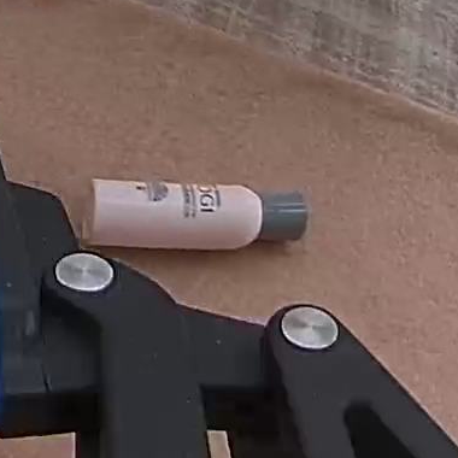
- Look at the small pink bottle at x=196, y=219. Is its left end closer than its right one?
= yes
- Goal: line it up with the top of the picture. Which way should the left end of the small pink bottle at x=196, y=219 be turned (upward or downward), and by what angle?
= turn it down by 1°
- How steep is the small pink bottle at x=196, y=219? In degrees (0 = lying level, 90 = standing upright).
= 5°
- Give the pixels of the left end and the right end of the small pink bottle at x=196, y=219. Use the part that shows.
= x=84, y=214 and x=307, y=218
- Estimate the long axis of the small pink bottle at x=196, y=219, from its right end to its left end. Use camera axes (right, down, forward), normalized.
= x=-0.92, y=-0.04, z=-0.39
